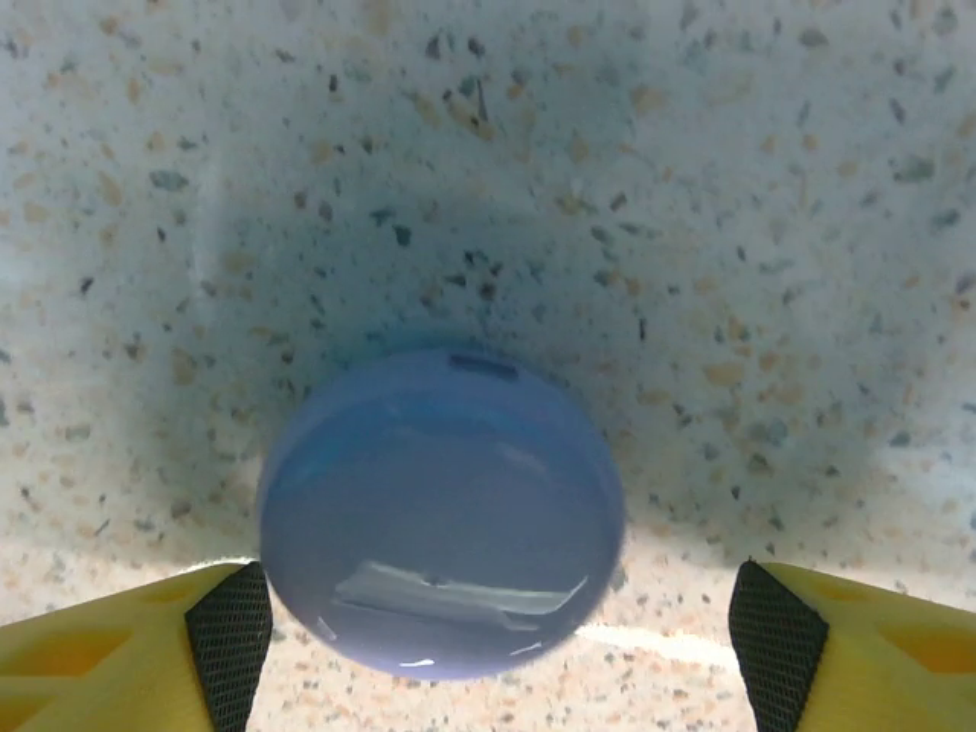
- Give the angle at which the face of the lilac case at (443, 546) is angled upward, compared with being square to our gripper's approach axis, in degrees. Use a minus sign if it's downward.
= 4
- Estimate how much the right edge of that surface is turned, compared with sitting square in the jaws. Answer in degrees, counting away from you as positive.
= -1
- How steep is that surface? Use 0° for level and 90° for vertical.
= 4 degrees.
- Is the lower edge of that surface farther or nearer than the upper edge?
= Farther.
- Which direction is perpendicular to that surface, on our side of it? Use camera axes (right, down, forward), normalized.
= [-0.02, 0.37, -0.93]
